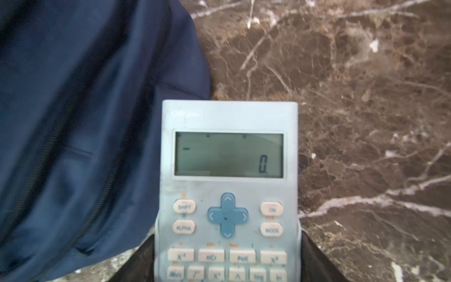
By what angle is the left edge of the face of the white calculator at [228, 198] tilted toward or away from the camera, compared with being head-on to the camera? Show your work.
Normal (right, down, forward): [-0.02, -0.10, -0.99]
Result: 0 deg
